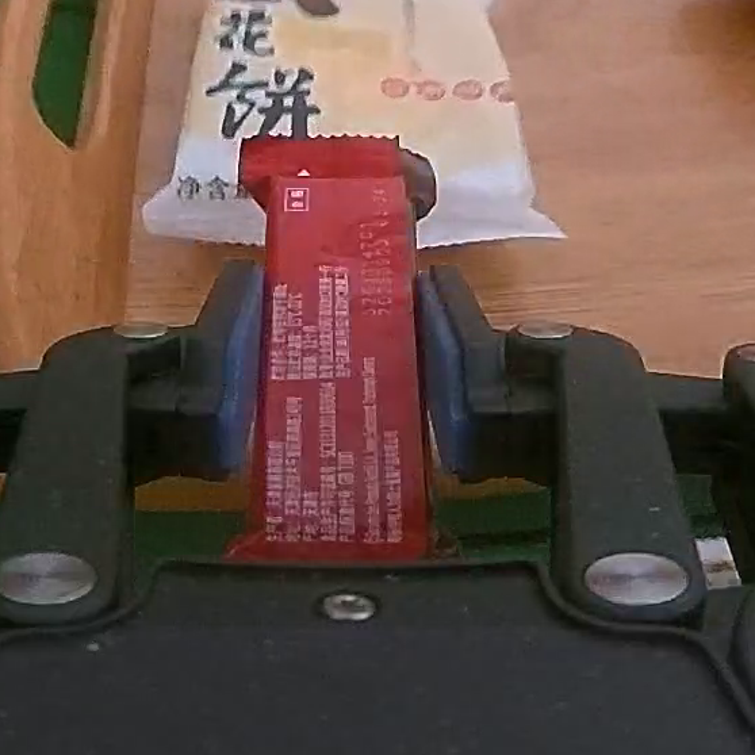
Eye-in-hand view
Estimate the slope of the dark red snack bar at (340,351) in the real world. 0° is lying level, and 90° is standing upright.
4°
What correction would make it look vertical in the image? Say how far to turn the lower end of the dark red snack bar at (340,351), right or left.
turn it 1° left
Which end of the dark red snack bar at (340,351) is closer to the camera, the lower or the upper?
the lower end
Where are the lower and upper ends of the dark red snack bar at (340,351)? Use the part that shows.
(343,564) and (338,137)
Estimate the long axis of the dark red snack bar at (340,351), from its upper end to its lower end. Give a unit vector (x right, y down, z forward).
(0.03, 0.82, -0.57)
